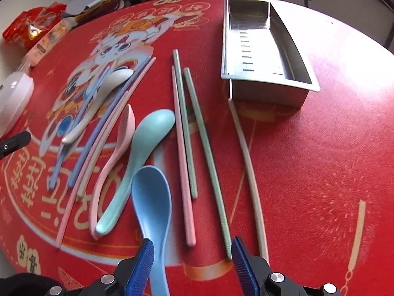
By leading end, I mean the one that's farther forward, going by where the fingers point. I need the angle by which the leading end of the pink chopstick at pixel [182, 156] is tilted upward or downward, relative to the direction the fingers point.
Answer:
63° upward
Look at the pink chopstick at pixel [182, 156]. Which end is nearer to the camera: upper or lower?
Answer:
The lower end
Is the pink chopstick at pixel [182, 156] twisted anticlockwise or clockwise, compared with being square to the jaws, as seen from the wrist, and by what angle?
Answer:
7° anticlockwise
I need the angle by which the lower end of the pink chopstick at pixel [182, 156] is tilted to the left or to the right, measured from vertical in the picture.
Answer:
6° to the right
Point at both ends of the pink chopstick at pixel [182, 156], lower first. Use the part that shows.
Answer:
[192, 247] and [173, 66]
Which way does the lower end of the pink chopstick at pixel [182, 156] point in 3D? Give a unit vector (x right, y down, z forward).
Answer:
(0.12, 0.88, -0.47)
